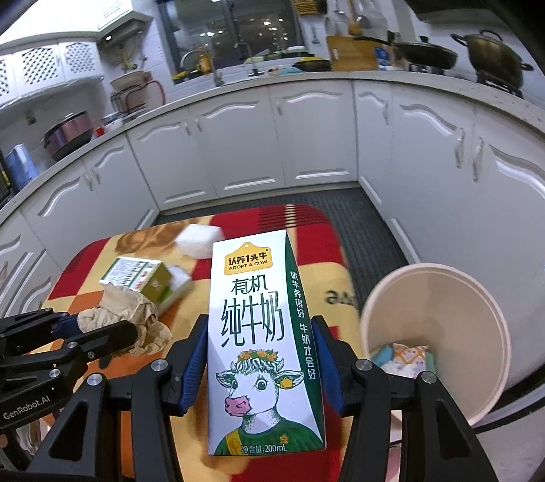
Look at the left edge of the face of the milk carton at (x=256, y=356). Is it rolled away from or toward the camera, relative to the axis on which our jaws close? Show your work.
Normal (right, down, forward): (-0.16, -0.68, -0.72)
Line between the fingertips: (1.00, 0.01, 0.07)
Result: away
